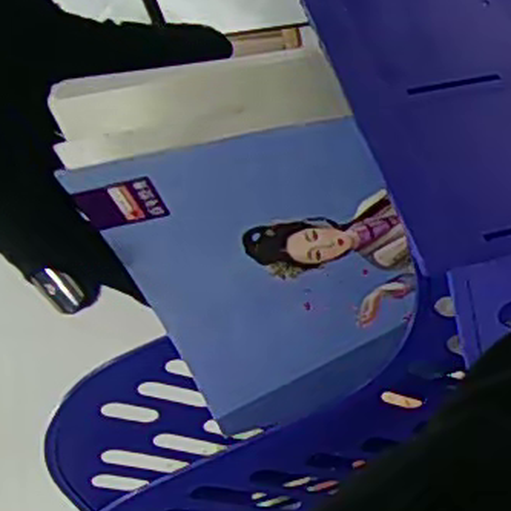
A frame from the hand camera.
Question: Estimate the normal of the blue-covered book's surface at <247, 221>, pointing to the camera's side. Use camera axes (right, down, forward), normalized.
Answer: x=0.15, y=0.71, z=-0.69

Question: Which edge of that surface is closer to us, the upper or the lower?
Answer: Upper

